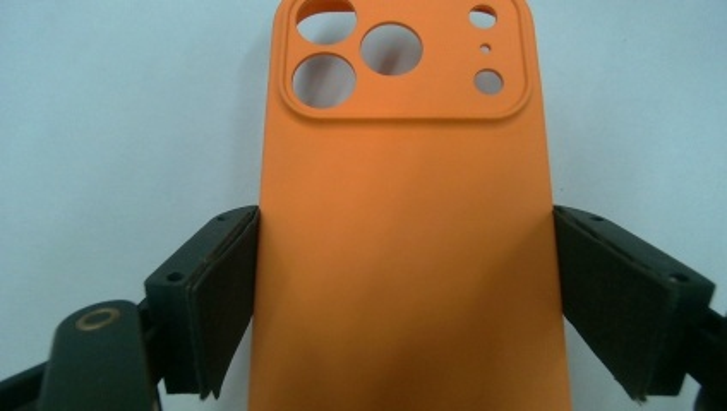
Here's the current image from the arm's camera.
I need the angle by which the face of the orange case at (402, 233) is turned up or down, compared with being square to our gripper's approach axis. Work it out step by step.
Normal (right, down, forward): x=-0.01, y=-0.21, z=-0.98
Fingers: x=0.00, y=-0.30, z=0.95
Result: up by 29 degrees
